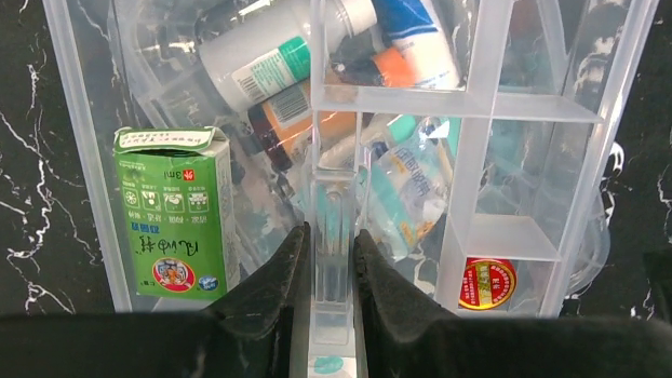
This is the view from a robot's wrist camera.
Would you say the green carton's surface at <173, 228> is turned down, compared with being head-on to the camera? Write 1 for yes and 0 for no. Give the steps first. Normal (right, down, forward): [0.23, 0.28, -0.93]
Result: 1
